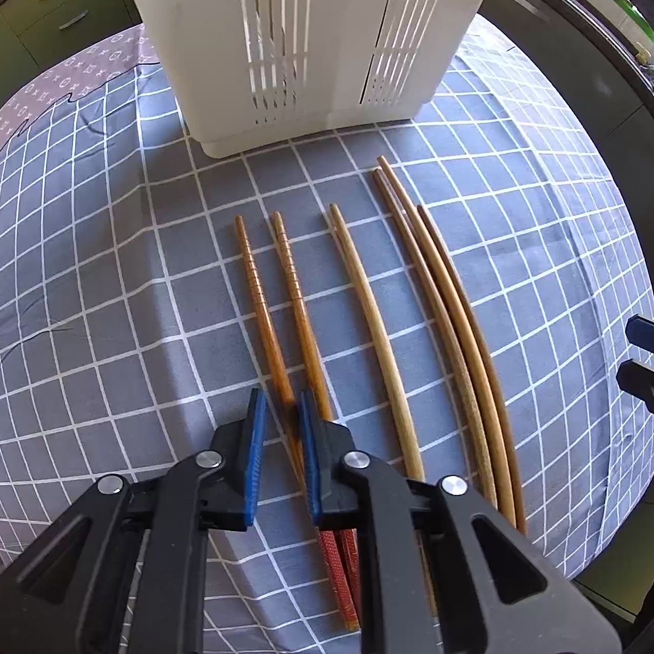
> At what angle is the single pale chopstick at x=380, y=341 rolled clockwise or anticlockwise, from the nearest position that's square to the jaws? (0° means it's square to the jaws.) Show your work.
Ends: upper x=330, y=204; lower x=418, y=481
Axis, lower to upper (right, down, forward): (-0.31, -0.95, 0.08)
Fingers: (-0.15, -0.28, 0.95)
Result: 19° anticlockwise
